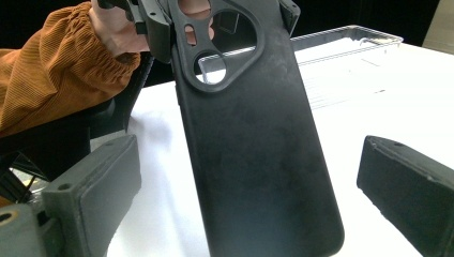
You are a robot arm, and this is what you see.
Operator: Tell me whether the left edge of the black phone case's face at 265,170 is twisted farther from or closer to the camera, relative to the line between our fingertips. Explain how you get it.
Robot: Normal (right, down, forward): [0.22, -0.12, -0.97]
Line between the fingertips: [1.00, 0.01, 0.01]
Result: closer
